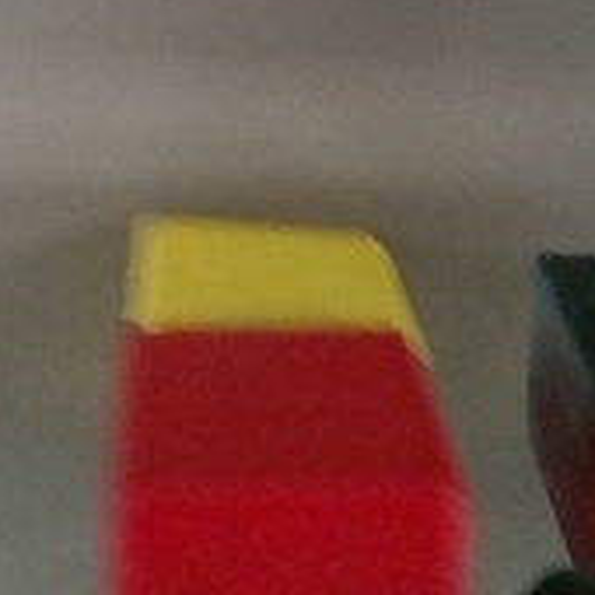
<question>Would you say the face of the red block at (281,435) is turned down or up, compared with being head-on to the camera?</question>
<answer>up</answer>
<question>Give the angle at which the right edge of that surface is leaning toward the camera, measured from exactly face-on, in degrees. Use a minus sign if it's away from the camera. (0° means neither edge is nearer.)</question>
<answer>-3</answer>
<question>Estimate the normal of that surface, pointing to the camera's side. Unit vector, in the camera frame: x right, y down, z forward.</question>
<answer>x=0.03, y=-0.89, z=-0.45</answer>
